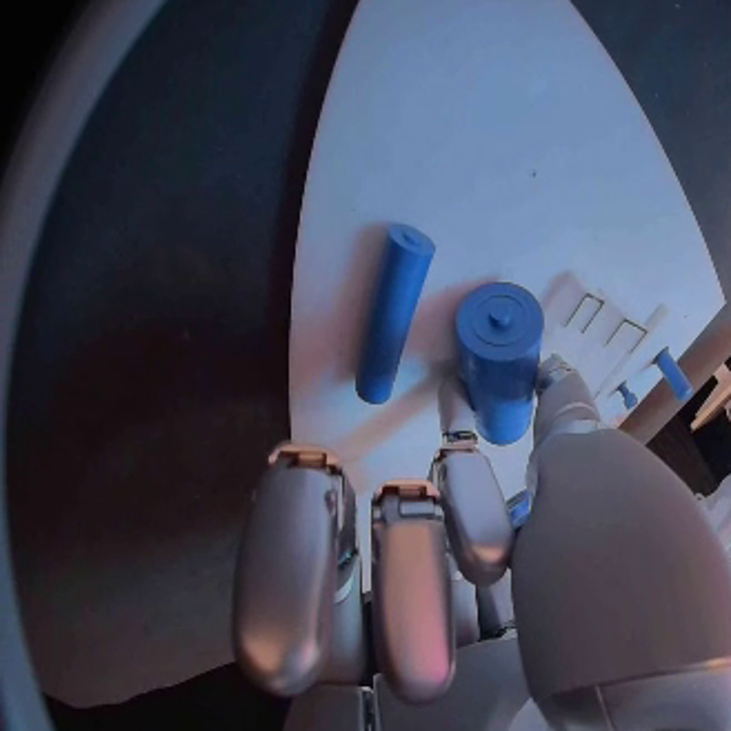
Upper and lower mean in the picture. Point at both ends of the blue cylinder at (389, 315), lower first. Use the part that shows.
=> (371, 402) and (413, 229)
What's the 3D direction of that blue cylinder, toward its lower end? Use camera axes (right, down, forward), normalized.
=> [-0.16, 0.75, 0.64]
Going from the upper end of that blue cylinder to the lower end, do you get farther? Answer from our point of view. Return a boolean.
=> True
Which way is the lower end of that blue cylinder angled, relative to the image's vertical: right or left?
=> Left
